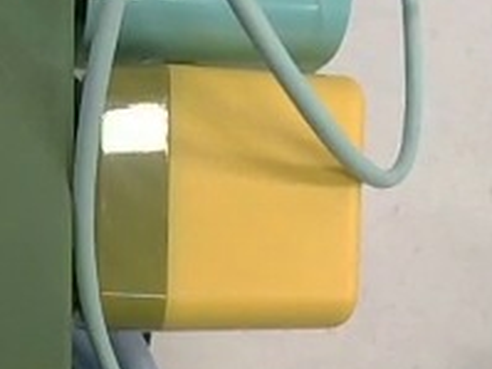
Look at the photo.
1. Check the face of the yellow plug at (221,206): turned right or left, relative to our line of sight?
right
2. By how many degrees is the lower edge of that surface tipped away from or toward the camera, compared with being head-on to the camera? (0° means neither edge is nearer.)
toward by 10°
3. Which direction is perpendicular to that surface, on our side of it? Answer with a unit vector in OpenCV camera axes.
[0.38, -0.19, -0.91]
